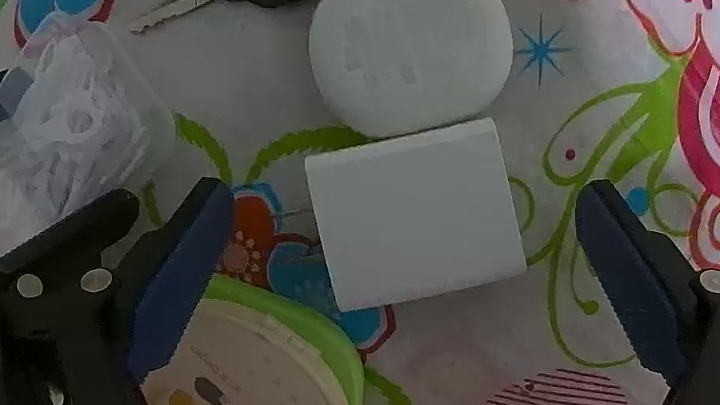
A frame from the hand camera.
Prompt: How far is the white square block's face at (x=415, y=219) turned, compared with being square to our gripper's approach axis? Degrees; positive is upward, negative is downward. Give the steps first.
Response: Normal (right, down, forward): x=-0.14, y=0.10, z=-0.99
Fingers: x=0.09, y=-0.54, z=0.84
Result: 27

